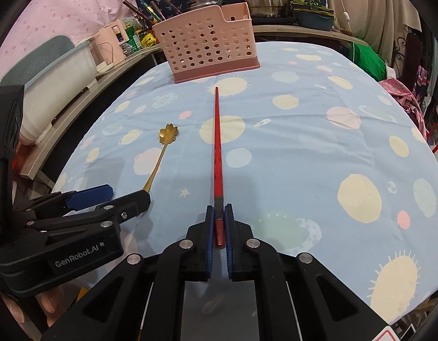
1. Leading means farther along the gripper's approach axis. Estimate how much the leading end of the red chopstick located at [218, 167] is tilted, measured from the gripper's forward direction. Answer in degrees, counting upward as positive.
36
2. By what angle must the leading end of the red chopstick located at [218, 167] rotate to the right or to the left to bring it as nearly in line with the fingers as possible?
turn it right by 2°
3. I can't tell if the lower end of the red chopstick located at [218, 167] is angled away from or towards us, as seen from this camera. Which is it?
towards
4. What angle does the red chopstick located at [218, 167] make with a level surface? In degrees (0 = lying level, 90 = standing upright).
1°
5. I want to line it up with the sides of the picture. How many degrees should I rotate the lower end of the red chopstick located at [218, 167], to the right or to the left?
turn it left by 1°
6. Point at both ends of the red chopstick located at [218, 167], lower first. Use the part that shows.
[220, 248] and [216, 86]
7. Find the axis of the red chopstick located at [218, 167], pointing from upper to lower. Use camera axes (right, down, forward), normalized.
x=0.02, y=0.78, z=-0.62
